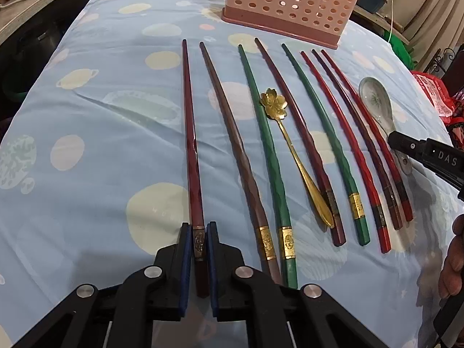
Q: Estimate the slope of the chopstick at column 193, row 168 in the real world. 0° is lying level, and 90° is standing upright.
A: 0 deg
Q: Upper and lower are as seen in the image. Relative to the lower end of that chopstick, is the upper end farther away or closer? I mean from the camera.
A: Farther away
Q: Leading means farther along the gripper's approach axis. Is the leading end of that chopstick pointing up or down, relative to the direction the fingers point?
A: Up
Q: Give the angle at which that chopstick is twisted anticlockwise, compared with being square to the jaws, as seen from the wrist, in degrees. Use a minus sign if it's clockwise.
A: 6
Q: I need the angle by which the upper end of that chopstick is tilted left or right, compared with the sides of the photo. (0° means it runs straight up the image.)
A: 4 deg left
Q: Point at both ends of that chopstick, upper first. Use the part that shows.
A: column 184, row 39 and column 203, row 297
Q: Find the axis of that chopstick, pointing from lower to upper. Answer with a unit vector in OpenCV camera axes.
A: [-0.14, -0.89, 0.44]
